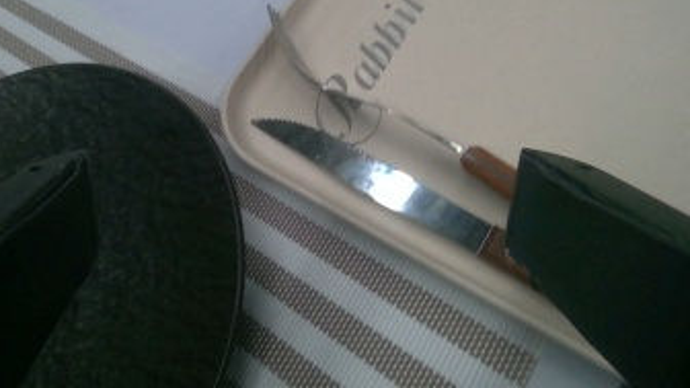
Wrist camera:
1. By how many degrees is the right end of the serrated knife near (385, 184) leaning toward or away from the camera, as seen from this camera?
Toward by 10 deg.
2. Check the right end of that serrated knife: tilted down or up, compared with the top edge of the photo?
Down.
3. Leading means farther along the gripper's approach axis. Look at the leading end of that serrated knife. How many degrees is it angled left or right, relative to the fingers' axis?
Left by 55 deg.
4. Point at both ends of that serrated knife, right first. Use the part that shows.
(537, 268) and (258, 114)
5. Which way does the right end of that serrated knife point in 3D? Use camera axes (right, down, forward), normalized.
[0.84, 0.50, -0.22]
